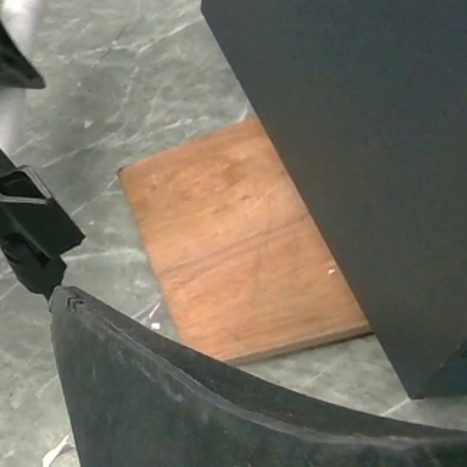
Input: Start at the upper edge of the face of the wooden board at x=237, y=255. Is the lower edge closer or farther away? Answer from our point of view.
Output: closer
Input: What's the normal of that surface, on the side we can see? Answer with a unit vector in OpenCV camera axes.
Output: [-0.13, -0.55, -0.83]
